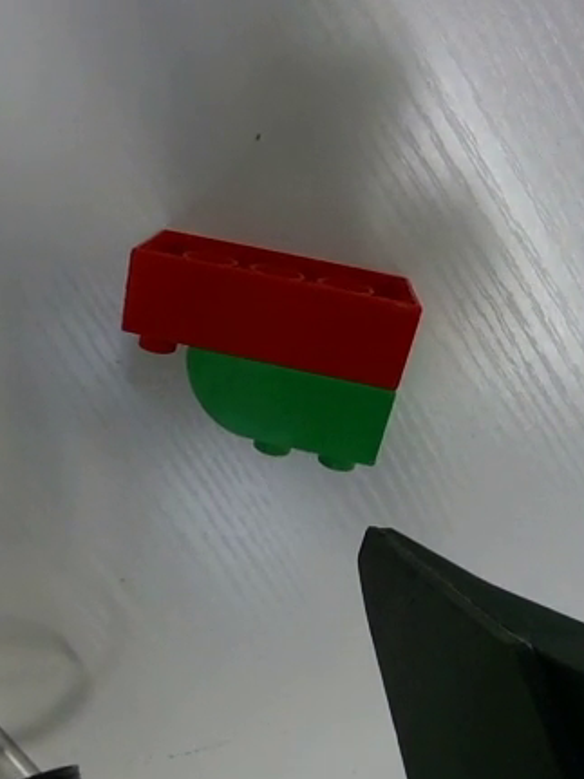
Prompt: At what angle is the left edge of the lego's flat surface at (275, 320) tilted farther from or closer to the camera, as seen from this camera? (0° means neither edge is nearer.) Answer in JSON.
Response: {"direction": "farther", "degrees": 4}

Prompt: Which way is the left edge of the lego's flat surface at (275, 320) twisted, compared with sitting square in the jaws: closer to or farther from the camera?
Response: farther

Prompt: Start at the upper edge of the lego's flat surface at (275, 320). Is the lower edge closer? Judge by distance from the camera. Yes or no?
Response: no

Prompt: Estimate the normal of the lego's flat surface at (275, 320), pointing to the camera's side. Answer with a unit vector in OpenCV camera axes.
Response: [-0.04, 0.32, -0.95]

